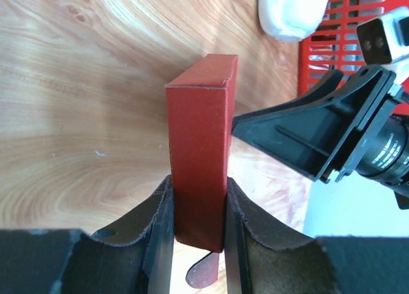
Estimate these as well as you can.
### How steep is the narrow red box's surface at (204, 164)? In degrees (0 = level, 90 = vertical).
65°

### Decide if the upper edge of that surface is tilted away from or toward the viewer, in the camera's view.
toward the viewer

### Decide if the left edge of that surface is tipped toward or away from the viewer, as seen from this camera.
away from the viewer

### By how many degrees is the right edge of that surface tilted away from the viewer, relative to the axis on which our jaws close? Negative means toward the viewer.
-10

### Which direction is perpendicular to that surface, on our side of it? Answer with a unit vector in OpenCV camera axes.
(-0.17, 0.40, -0.90)

